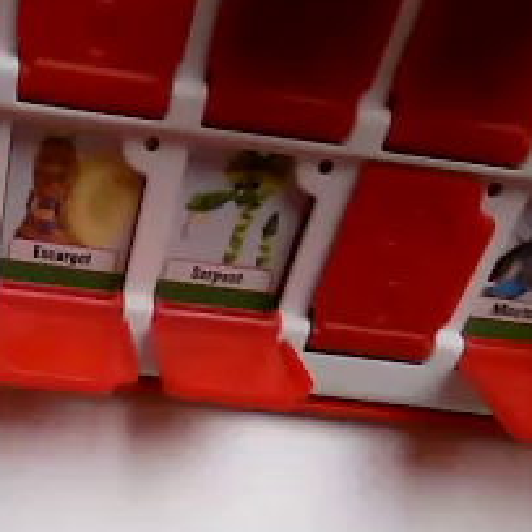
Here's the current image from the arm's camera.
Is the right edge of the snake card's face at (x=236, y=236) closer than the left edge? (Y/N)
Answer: N
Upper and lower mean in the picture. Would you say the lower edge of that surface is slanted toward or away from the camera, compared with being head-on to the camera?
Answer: away
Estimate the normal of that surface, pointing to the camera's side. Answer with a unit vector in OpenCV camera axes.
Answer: (0.20, 0.46, -0.86)
